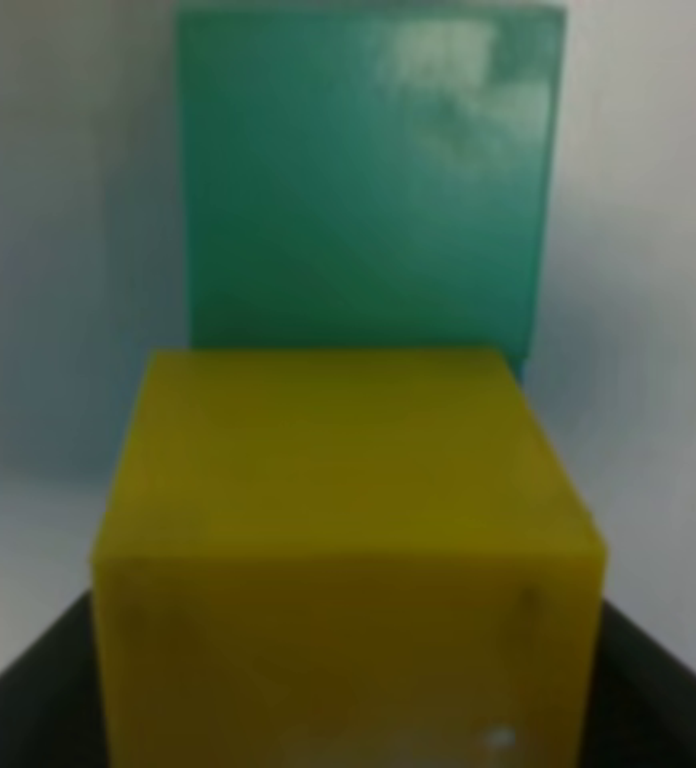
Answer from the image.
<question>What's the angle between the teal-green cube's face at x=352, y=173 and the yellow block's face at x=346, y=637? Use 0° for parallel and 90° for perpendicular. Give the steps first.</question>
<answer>Normal (right, down, forward): x=0.04, y=0.40, z=-0.91
Other normal: x=0.04, y=0.39, z=-0.92
Result: 1 degree.</answer>
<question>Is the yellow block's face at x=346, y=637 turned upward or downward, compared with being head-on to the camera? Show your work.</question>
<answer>Normal (right, down, forward): x=0.04, y=0.39, z=-0.92
Result: Down.</answer>
